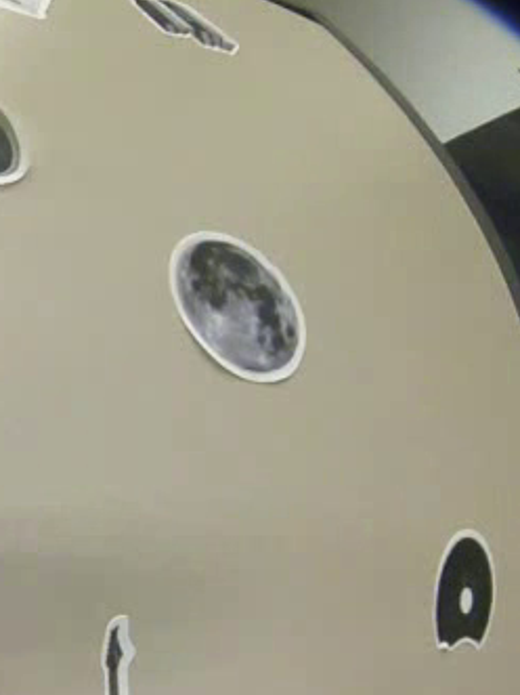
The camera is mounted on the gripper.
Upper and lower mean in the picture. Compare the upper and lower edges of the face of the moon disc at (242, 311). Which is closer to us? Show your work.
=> Normal (right, down, forward): (0.56, -0.29, -0.77)
Result: lower
